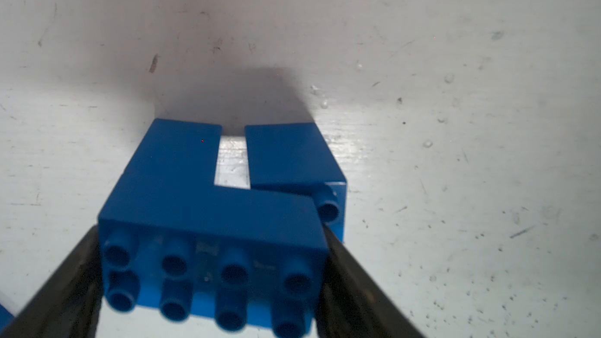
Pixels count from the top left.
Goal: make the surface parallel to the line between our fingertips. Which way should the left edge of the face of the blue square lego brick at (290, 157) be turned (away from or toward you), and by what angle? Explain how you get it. Normal (right, down, forward): x=0.07, y=-0.78, z=-0.62
Line between the fingertips: x=0.95, y=-0.05, z=0.30
Result: Turn it 5 degrees toward me
